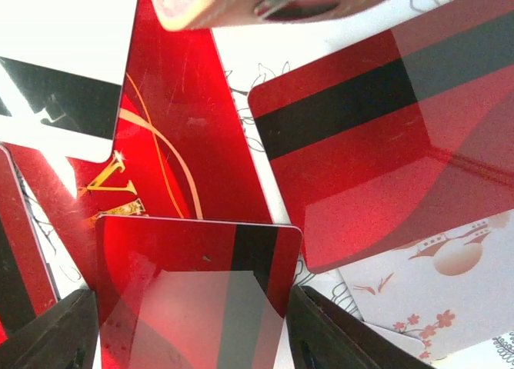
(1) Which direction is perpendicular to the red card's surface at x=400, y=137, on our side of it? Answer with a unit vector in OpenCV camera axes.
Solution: [0.19, 0.37, -0.91]
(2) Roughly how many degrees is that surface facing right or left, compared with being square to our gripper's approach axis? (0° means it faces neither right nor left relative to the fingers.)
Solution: 2° right.
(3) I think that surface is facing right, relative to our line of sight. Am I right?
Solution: Yes.
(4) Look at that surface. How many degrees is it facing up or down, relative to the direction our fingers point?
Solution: 3° up.
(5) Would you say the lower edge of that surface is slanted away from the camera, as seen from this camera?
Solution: Yes.
